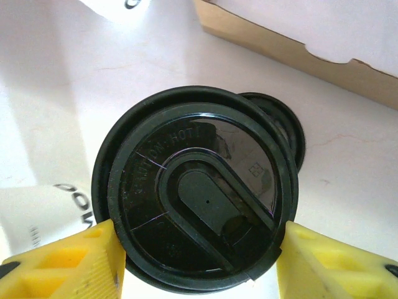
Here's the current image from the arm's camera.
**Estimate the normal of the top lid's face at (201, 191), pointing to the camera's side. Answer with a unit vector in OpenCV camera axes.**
x=-0.02, y=0.02, z=-1.00

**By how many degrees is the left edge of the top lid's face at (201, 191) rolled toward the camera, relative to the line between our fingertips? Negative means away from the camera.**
-1

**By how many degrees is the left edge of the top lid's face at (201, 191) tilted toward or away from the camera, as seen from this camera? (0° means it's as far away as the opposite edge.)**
0°.

